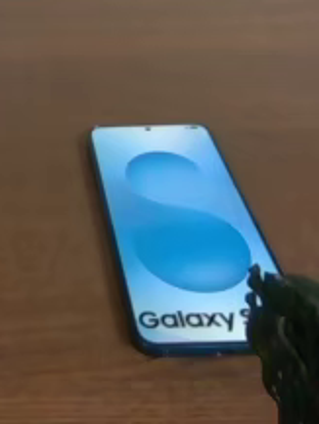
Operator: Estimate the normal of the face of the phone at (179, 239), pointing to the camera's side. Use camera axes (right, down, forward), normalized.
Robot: x=0.12, y=-0.72, z=-0.68
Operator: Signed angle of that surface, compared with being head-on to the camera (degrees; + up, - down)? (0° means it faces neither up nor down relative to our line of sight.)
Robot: 44
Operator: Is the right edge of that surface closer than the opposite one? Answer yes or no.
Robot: No
